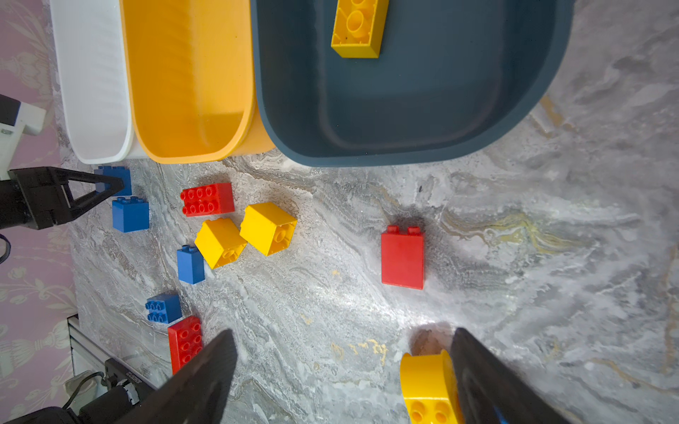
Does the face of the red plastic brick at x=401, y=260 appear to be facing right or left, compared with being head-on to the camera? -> left
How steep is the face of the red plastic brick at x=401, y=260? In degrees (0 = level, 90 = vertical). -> 0°
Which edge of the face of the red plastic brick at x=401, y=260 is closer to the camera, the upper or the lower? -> upper
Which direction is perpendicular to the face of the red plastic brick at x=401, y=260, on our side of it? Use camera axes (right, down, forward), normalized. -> x=-0.45, y=0.13, z=-0.88
